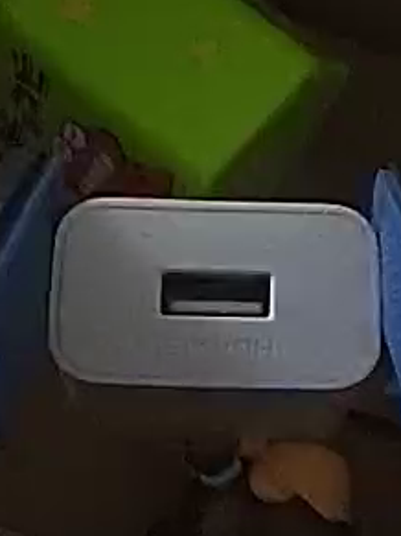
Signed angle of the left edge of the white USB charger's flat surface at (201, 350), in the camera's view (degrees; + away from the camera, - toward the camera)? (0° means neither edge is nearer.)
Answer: 2
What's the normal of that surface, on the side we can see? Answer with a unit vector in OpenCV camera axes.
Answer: x=-0.03, y=-0.05, z=-1.00
